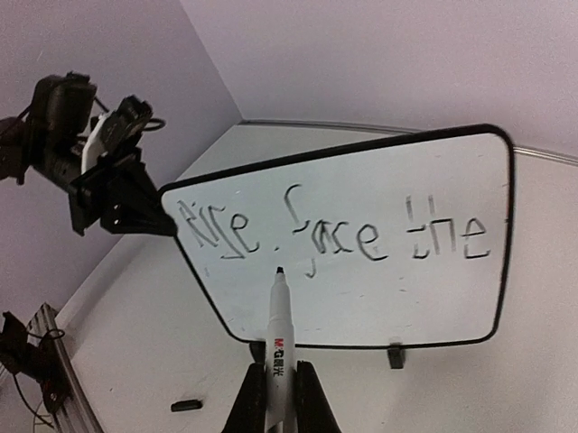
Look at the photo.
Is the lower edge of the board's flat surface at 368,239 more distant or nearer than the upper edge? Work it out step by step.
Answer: Normal (right, down, forward): x=-0.29, y=0.51, z=-0.81
Result: more distant
